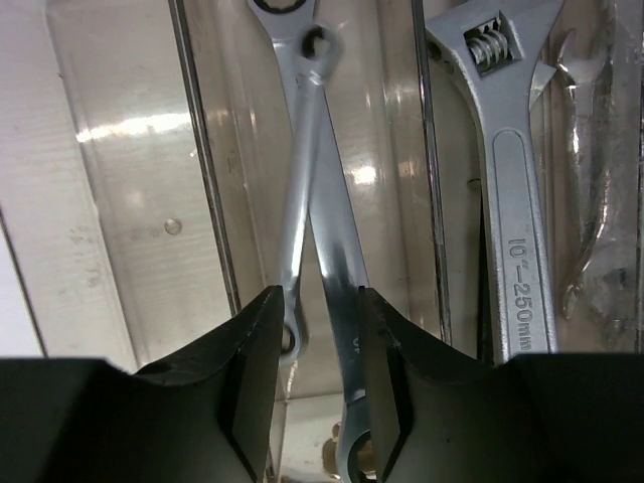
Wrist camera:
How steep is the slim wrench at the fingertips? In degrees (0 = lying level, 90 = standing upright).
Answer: 12°.
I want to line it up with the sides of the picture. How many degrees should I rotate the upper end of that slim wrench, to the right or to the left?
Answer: Turn it left by 5°.
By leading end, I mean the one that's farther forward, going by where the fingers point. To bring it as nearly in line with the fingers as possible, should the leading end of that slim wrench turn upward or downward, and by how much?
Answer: Turn it down by 41°.
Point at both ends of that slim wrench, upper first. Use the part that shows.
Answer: (315,24) and (284,363)
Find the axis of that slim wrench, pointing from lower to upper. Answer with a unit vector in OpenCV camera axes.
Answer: x=0.09, y=-1.00, z=0.00
